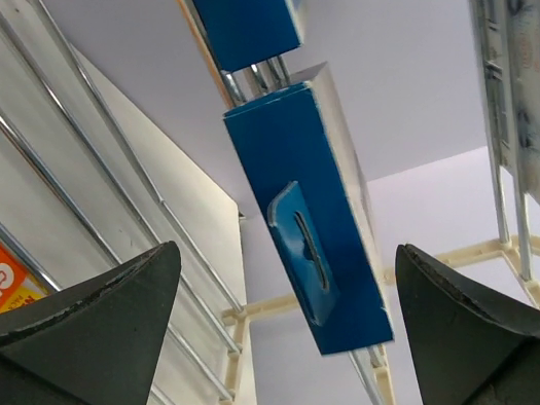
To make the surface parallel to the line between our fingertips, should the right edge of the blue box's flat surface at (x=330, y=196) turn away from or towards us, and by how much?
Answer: Turn it 4° away from us
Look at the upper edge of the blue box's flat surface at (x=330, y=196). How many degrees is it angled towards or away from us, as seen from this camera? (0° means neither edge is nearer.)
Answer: 21° towards us
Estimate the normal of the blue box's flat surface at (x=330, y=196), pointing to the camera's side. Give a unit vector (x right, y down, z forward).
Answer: [-0.16, 0.37, -0.91]
